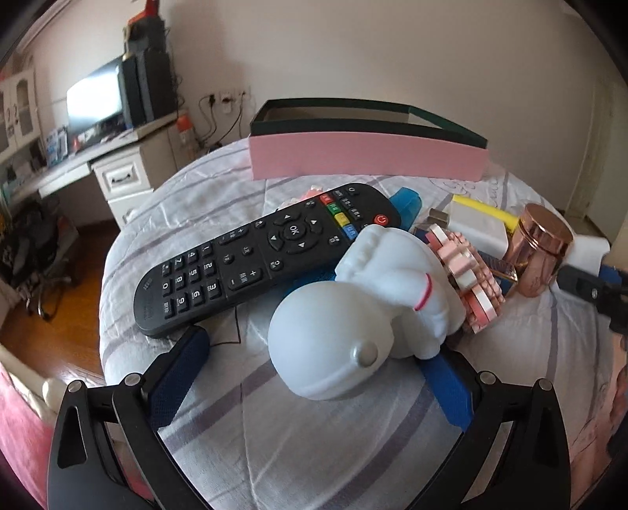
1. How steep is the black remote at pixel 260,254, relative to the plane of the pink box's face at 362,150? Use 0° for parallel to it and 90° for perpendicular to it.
19 degrees
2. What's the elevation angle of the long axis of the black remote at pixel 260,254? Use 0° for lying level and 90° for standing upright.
10 degrees
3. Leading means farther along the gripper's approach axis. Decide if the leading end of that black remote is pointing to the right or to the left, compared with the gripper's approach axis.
right
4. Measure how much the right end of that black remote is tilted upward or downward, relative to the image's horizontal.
25 degrees up
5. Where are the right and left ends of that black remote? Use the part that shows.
390,195 and 133,317
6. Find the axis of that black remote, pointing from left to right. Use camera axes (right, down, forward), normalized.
x=0.88, y=-0.42, z=0.20
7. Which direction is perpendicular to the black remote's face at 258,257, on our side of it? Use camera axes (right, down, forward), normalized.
x=-0.10, y=-0.59, z=-0.80
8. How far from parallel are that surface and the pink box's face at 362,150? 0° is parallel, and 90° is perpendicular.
73 degrees
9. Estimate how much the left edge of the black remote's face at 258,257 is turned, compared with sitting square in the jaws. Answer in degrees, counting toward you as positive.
-8
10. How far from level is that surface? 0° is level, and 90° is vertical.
13 degrees
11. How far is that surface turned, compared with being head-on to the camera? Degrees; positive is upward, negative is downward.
37
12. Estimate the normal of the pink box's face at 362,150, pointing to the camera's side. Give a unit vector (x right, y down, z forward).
x=0.10, y=0.59, z=-0.80
